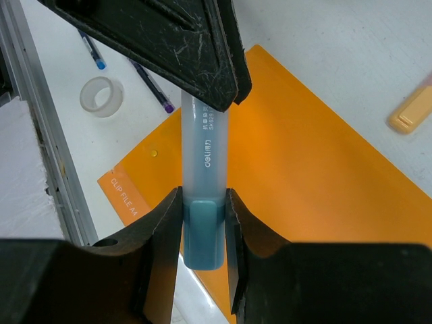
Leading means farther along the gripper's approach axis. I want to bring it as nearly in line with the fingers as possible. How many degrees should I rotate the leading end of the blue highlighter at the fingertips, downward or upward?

Turn it down by 42 degrees.

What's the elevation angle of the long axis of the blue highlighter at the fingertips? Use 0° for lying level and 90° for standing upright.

14 degrees.

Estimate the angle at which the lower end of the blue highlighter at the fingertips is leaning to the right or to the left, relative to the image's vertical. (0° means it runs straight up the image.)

0 degrees.

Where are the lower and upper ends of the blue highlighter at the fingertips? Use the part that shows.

(204, 270) and (204, 91)

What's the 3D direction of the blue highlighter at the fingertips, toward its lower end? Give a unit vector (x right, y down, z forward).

(0.00, 1.00, 0.03)

